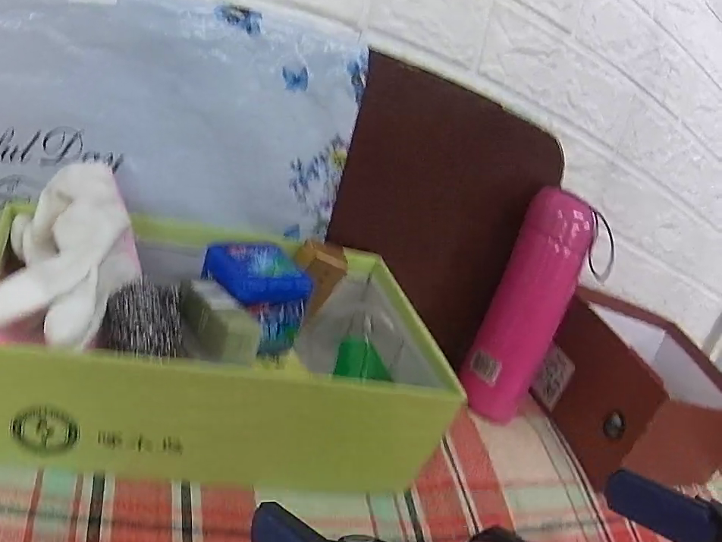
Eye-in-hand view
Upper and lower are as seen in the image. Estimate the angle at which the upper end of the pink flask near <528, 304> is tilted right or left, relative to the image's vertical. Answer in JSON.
{"direction": "right", "degrees": 24}
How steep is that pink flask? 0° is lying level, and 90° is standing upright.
77°.
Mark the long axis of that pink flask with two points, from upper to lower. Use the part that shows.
<570, 193> and <475, 411>
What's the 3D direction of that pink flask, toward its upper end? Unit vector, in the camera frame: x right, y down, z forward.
(0.38, -0.91, -0.15)
